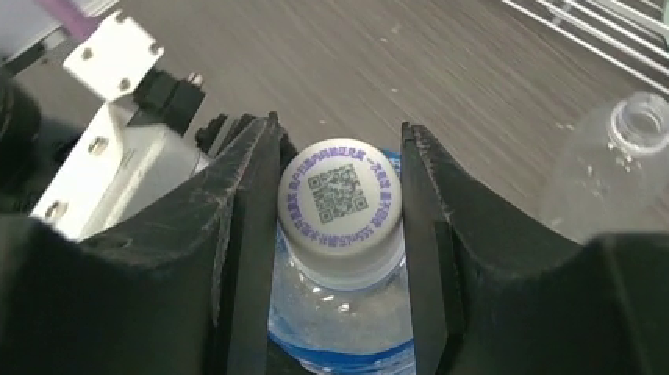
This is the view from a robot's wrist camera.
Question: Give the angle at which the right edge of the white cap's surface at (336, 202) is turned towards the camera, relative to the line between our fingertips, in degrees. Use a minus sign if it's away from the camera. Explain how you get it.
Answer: Normal (right, down, forward): [-0.02, -0.42, -0.91]
Line between the fingertips: [1.00, 0.01, -0.03]
Result: 0

